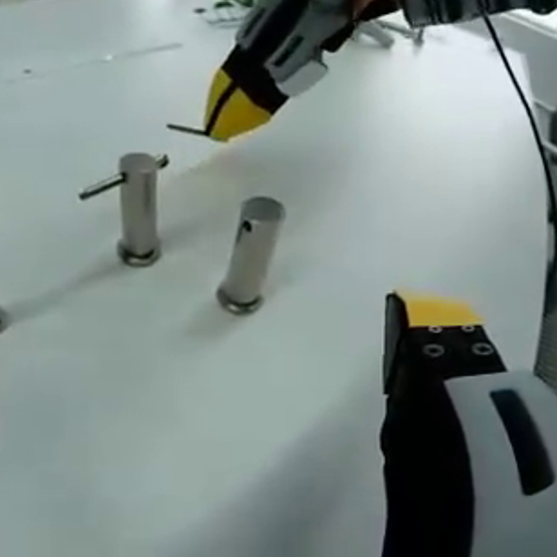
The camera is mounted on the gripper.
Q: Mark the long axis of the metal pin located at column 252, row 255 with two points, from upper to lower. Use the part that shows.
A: column 268, row 197 and column 234, row 313
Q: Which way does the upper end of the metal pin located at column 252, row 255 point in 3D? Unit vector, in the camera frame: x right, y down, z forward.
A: (0.23, -0.64, -0.73)
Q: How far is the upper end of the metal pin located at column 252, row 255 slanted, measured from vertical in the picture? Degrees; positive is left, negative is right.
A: -16
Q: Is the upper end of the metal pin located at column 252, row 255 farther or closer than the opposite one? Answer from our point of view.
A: closer
